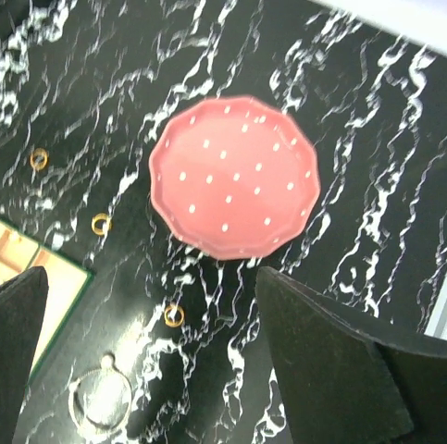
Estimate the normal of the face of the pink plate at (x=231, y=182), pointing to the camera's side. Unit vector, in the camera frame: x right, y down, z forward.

x=0.16, y=-0.19, z=-0.97

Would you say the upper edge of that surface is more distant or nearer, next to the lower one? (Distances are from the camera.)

more distant

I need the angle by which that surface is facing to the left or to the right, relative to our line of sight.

11° to the right

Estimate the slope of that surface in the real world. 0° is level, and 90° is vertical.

0°

